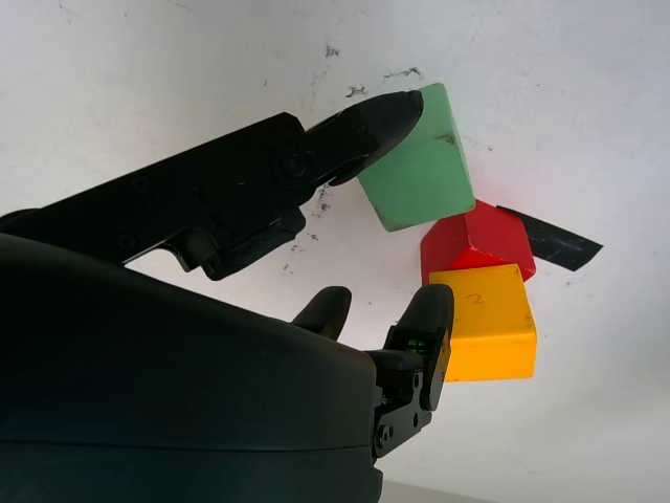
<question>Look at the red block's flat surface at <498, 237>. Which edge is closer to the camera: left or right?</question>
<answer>Left.</answer>
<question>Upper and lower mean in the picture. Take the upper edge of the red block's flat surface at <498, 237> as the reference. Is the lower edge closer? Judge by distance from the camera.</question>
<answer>Yes.</answer>
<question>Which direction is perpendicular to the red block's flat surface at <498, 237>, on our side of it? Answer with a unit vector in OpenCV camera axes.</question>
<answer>(0.39, -0.61, -0.69)</answer>
